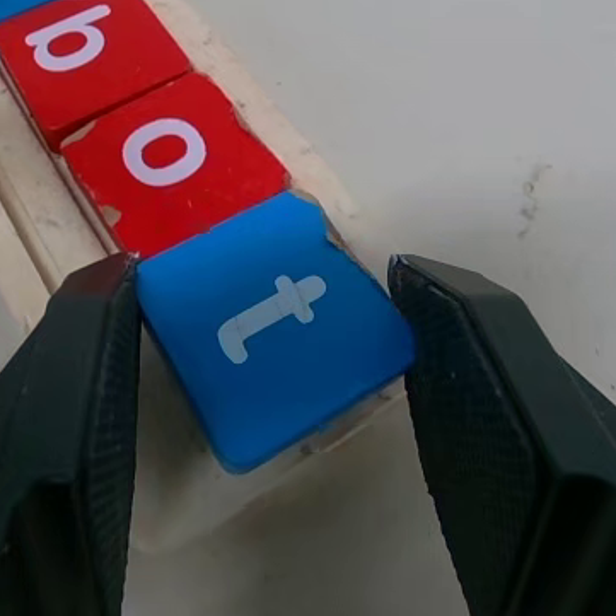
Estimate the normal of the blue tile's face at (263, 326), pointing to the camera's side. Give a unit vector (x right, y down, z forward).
(0.07, -0.46, -0.89)
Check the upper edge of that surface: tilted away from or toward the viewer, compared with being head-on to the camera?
away
